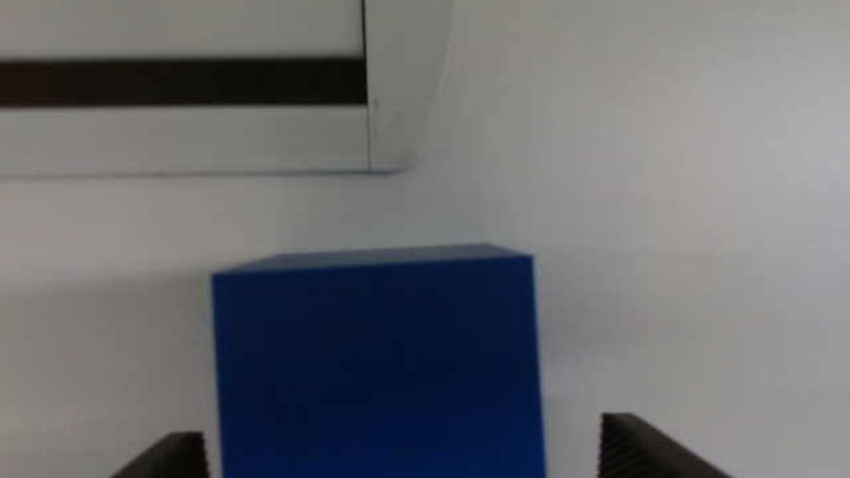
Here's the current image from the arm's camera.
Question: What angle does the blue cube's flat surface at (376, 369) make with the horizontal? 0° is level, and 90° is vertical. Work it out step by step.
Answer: Normal (right, down, forward): [0.04, 0.05, -1.00]
Up: [0.01, 0.07, -1.00]
Result: 2 degrees

